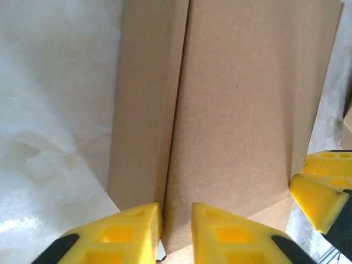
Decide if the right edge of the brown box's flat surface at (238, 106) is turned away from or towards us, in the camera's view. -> away from us
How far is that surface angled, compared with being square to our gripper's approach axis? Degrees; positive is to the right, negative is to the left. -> 38
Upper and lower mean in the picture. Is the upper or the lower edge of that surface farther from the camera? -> the lower edge
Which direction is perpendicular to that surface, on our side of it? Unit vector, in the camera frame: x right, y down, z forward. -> (0.62, 0.20, -0.76)
